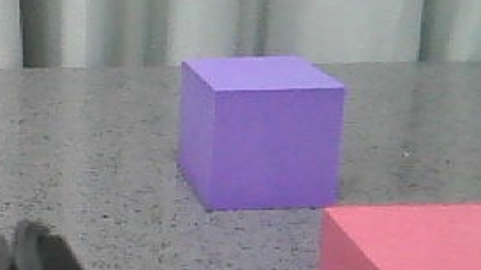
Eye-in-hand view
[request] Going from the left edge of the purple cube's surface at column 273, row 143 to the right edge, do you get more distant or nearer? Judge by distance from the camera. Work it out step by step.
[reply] Normal (right, down, forward): [0.30, 0.33, -0.89]
Result: More distant
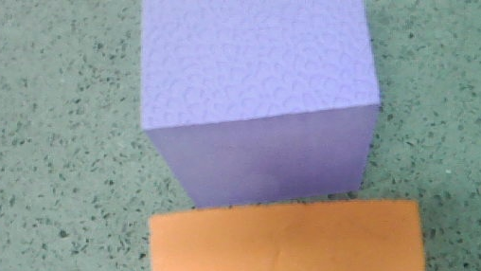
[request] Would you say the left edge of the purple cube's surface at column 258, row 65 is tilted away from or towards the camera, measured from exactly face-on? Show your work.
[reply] Normal (right, down, forward): [-0.17, -0.48, -0.86]
Result: Away
